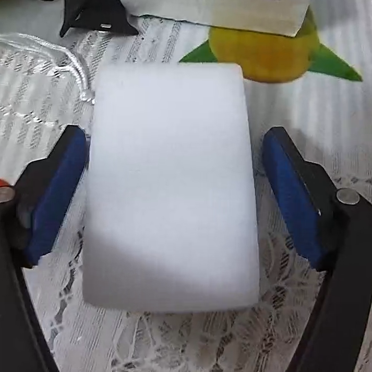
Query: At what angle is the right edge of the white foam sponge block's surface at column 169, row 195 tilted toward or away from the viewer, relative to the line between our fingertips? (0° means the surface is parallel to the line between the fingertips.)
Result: toward the viewer by 1°
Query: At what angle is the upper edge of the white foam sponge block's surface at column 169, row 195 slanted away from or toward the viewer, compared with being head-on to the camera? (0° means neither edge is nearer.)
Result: away from the viewer by 7°
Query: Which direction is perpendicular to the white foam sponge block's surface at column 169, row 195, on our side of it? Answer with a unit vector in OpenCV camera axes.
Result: x=0.02, y=-0.16, z=-0.99
